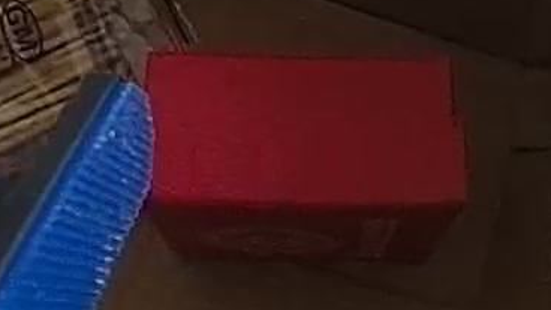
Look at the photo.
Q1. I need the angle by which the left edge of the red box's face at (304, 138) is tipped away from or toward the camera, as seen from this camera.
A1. 1° away

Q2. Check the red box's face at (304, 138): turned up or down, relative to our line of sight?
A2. Up

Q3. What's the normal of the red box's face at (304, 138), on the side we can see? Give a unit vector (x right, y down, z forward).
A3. (-0.04, -0.28, -0.96)

